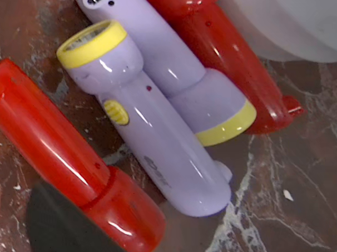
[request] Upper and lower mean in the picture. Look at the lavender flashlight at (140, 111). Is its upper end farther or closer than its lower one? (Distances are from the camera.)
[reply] Closer
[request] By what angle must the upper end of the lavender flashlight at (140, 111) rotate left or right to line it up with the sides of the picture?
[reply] Turn it 34 degrees right
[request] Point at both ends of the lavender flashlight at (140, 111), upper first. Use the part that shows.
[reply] (85, 28) and (209, 214)
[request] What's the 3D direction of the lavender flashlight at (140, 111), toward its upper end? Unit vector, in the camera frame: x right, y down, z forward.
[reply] (-0.41, -0.79, -0.46)
